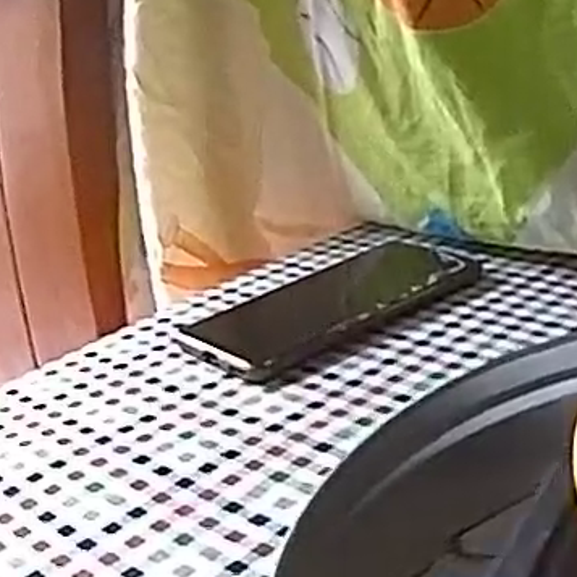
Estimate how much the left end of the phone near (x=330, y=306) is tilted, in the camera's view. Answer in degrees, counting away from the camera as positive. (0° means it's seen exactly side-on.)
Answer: -34
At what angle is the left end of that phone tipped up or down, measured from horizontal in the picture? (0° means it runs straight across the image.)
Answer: 23° down
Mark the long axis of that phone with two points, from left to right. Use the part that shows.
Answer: (x=189, y=368) and (x=473, y=246)
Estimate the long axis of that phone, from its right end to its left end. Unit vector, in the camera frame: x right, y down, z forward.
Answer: (-0.80, 0.31, -0.51)
